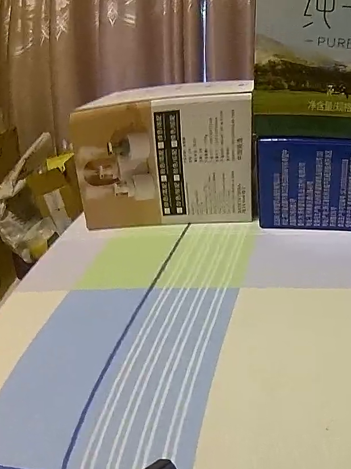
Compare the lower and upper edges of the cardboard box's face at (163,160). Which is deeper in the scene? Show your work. Normal (right, down, forward): (-0.20, 0.42, -0.89)
Result: Lower.
